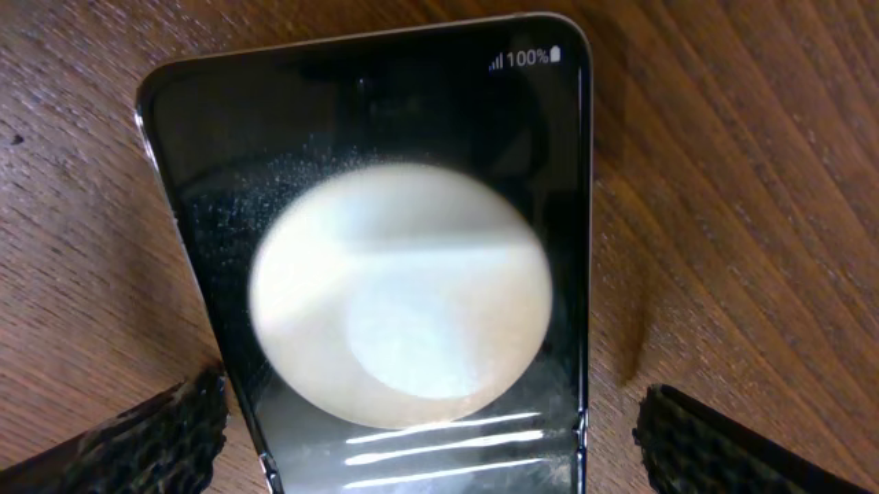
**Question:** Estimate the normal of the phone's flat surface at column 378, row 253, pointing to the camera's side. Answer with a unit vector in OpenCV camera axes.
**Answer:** [0.05, 0.35, -0.94]

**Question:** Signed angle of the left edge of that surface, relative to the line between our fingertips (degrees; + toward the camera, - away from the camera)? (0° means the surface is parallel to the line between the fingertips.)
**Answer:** 3

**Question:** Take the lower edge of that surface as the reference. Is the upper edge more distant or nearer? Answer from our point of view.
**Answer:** nearer

